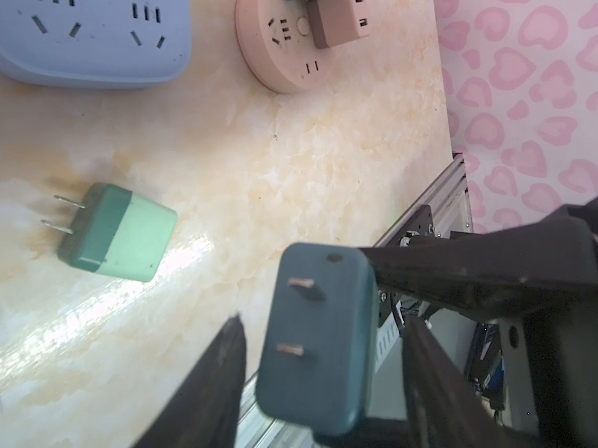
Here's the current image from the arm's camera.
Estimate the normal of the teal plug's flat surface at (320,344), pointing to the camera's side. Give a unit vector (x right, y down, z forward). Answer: [-0.27, -0.35, -0.90]
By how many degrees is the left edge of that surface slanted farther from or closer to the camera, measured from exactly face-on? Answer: farther by 13 degrees
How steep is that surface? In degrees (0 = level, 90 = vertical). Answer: 68 degrees
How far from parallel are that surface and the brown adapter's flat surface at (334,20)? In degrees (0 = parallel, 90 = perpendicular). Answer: 60 degrees
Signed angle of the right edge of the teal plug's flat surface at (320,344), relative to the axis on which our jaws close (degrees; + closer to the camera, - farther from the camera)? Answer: 13
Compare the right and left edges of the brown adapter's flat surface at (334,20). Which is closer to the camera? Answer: right
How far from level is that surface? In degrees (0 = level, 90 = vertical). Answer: 90 degrees
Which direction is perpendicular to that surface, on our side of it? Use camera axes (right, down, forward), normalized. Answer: [-0.61, 0.53, -0.59]
